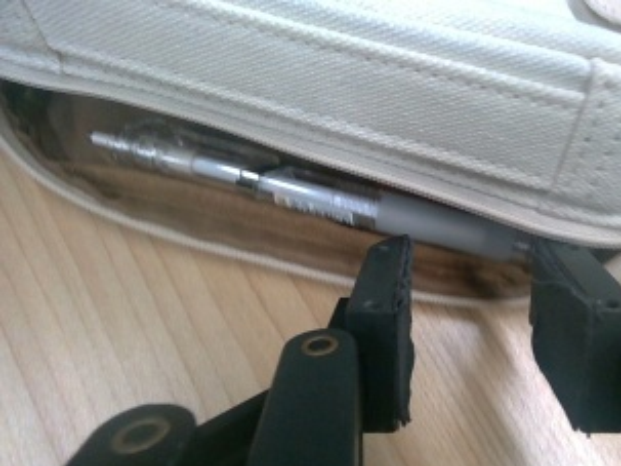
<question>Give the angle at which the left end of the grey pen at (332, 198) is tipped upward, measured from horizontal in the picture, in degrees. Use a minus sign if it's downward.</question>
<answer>15</answer>
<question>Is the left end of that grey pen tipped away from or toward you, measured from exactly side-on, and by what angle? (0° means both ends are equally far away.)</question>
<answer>19° away</answer>
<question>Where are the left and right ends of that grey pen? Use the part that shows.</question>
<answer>(91, 135) and (525, 248)</answer>
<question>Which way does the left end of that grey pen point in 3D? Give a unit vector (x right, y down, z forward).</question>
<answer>x=-0.92, y=-0.25, z=0.30</answer>
